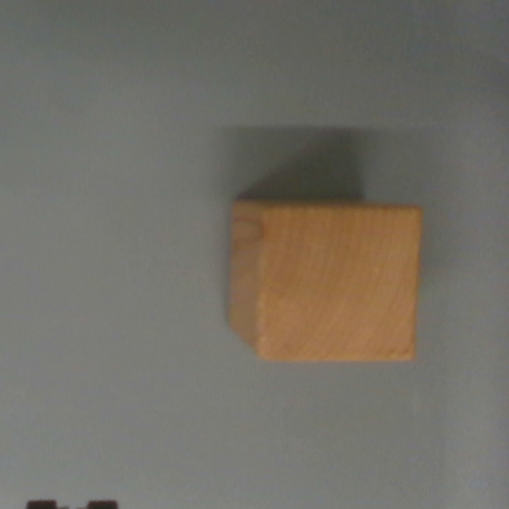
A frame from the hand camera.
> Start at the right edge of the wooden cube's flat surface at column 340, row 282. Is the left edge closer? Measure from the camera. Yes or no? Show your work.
Normal (right, down, forward): (0.22, 0.12, -0.97)
Result: yes
